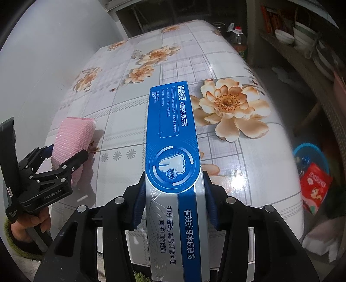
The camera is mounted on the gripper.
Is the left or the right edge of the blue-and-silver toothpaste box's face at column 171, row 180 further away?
the left edge
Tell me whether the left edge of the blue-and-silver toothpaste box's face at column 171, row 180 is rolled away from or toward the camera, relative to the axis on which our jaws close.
away from the camera
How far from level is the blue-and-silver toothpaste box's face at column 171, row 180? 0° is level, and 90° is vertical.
4°
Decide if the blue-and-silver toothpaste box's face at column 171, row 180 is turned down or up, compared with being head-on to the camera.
up
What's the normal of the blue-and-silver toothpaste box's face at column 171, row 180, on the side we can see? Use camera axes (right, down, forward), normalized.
[-0.20, -0.43, -0.88]
